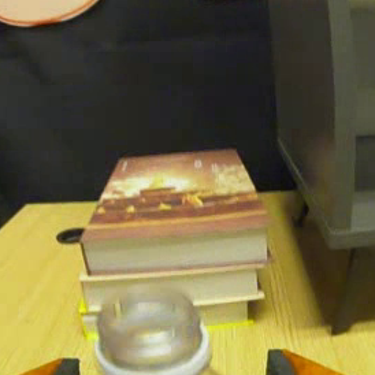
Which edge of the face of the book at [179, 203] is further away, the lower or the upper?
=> Upper.
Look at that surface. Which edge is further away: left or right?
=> Left.
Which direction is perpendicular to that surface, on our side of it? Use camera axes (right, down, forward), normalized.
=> (-0.10, -0.91, -0.40)
